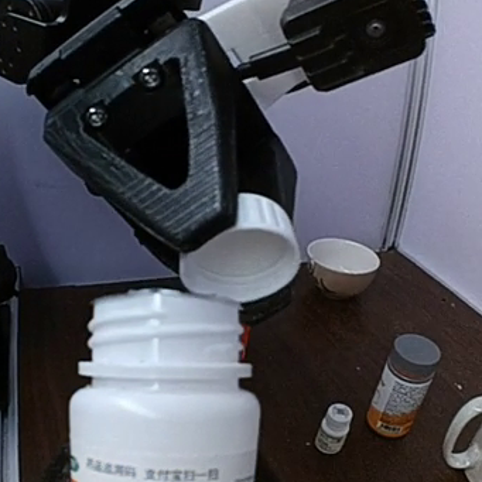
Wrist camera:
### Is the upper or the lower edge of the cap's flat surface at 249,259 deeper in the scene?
The lower edge

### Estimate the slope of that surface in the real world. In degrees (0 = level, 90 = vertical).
75°

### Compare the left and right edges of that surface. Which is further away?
The right edge

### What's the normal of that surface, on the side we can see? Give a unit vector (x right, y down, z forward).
(0.23, 0.66, -0.71)

